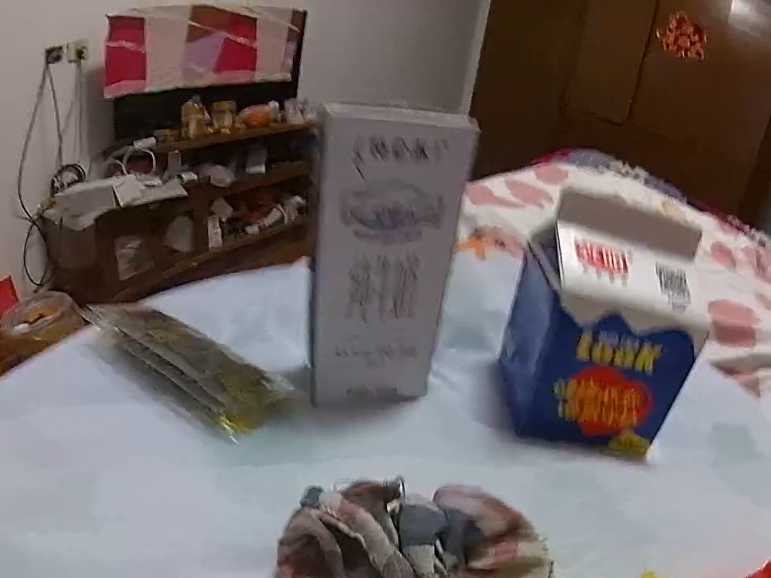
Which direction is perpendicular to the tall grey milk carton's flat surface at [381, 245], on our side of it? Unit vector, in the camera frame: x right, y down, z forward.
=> x=0.19, y=0.40, z=-0.90
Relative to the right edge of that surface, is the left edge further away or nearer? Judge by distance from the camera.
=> Nearer
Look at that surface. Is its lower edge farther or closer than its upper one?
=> Farther
